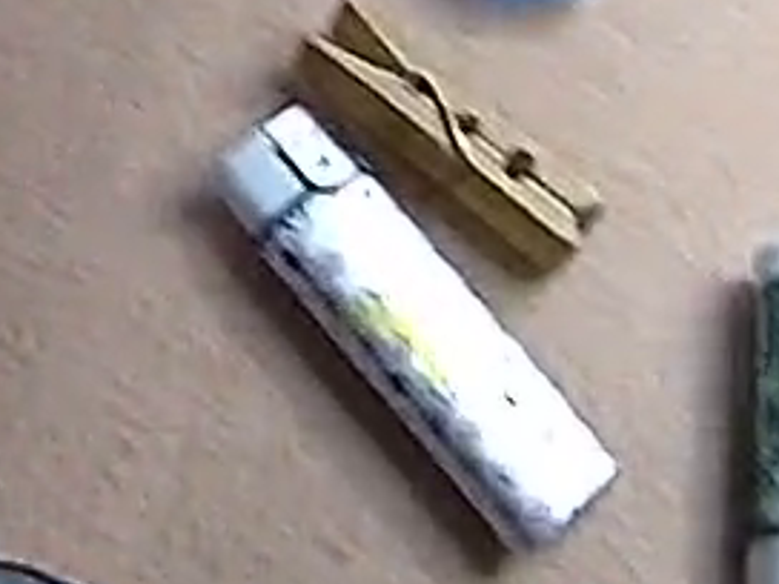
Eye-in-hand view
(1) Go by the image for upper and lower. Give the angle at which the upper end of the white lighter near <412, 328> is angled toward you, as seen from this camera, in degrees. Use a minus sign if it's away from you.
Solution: -5
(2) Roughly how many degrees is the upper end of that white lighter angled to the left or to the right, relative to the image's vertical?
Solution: 39° to the left
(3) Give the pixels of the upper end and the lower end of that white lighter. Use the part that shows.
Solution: <248, 131> and <570, 527>
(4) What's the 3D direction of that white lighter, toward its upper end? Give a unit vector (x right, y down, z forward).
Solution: (-0.65, -0.76, 0.10)
